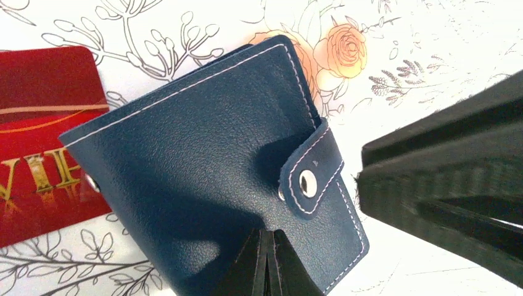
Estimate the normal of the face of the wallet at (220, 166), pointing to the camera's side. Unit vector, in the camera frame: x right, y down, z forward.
[0.43, 0.10, -0.90]
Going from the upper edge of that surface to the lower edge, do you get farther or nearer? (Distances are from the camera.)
farther
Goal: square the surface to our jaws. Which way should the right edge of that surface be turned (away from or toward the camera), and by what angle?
turn it 27 degrees toward the camera
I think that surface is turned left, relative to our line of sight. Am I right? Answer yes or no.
no
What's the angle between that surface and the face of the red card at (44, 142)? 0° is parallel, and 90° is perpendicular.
3 degrees
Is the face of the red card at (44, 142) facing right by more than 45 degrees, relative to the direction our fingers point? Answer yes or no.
no
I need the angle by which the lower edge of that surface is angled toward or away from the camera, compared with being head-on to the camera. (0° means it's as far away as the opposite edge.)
2 degrees away from the camera
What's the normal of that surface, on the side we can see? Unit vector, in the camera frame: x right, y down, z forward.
[0.44, 0.06, -0.90]
